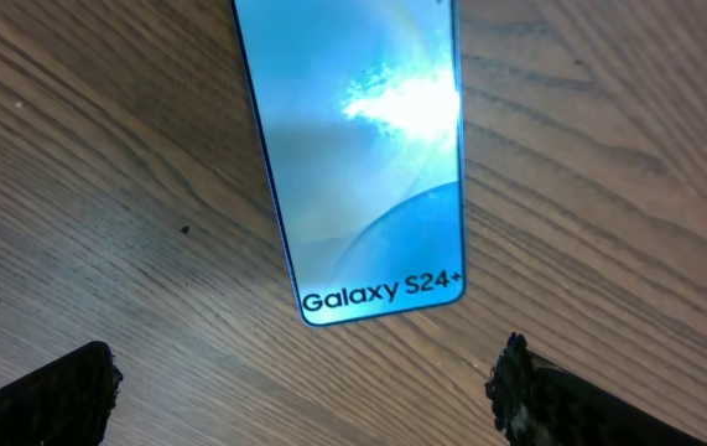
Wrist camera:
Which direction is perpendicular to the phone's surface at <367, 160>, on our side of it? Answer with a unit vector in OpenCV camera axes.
x=0.13, y=0.37, z=-0.92
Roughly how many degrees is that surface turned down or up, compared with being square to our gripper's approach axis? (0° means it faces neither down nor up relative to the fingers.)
Up by 4°
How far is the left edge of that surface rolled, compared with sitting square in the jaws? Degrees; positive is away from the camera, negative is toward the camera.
-2
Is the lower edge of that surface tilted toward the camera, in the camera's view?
No
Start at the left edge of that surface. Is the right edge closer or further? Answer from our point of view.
Further
